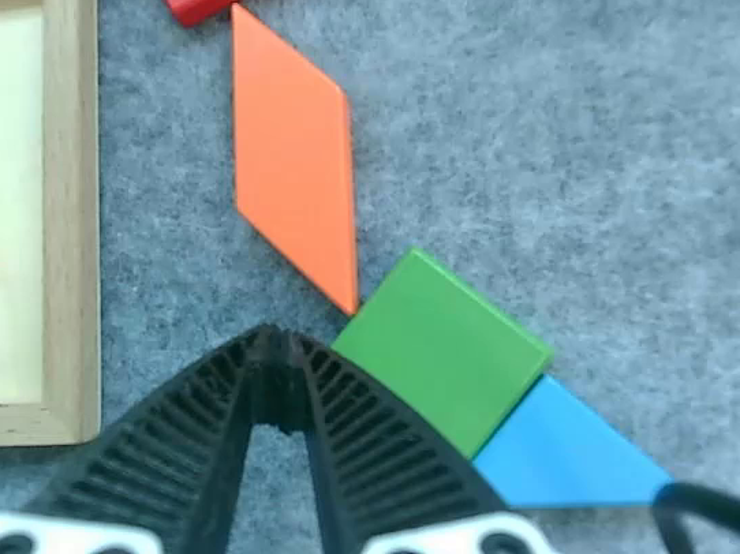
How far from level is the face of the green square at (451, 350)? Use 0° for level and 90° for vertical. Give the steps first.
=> Normal (right, down, forward): [-0.12, -0.01, -0.99]
Up: [-0.06, -0.04, -1.00]
Result: 4°
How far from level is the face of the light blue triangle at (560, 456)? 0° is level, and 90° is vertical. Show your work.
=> Normal (right, down, forward): [-0.05, -0.02, -1.00]
Up: [-0.06, -0.04, -1.00]
Result: 2°
